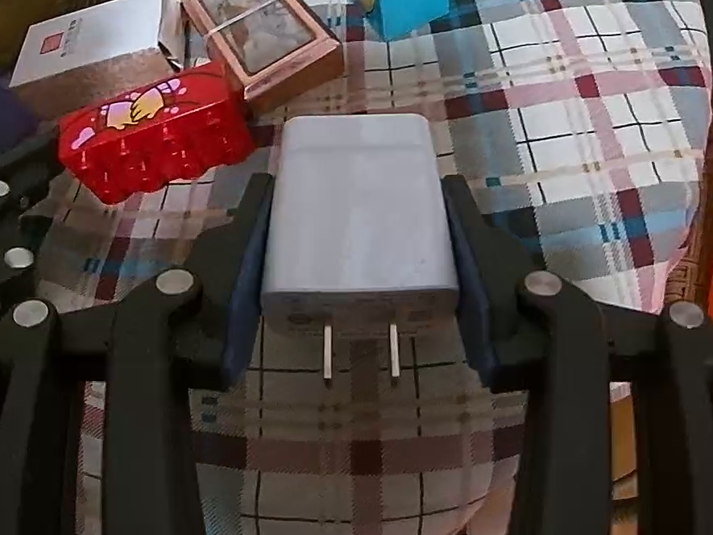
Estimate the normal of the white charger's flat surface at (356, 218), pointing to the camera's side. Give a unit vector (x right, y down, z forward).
[-0.01, -0.53, -0.85]
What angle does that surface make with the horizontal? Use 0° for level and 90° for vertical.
15°
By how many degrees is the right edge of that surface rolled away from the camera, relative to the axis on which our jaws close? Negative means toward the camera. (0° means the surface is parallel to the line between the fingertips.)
-1
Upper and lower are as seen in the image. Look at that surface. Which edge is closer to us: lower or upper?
The lower edge
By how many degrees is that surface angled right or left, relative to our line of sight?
0°
